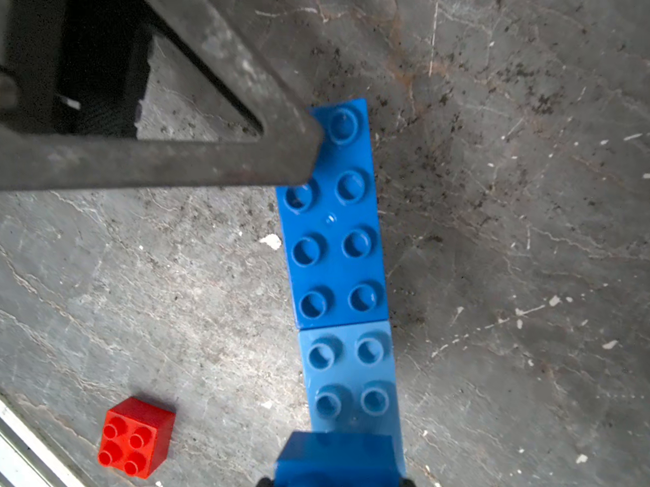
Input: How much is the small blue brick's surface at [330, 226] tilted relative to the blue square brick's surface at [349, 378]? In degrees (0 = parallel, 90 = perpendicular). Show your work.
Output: Normal (right, down, forward): x=-0.03, y=0.04, z=-1.00
Other normal: x=-0.09, y=-0.02, z=-1.00
Result: 4 deg
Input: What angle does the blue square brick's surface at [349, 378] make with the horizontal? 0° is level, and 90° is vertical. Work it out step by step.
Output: Normal (right, down, forward): x=-0.09, y=-0.02, z=-1.00
Up: x=-0.14, y=-0.01, z=-0.99
Result: 3 deg
